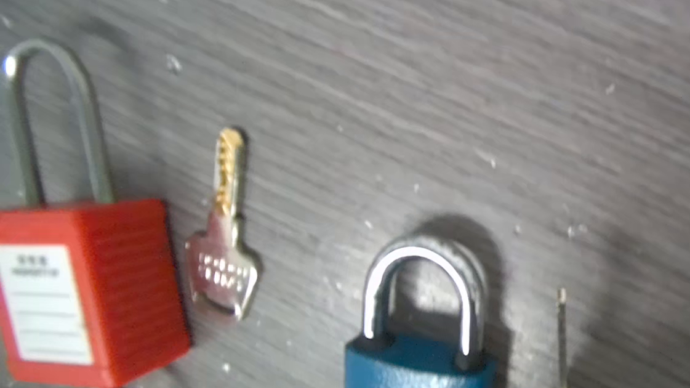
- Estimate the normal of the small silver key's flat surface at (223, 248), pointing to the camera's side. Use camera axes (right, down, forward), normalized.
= (-0.61, 0.16, -0.78)
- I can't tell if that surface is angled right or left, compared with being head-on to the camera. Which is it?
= left
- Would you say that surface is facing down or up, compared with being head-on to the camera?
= down
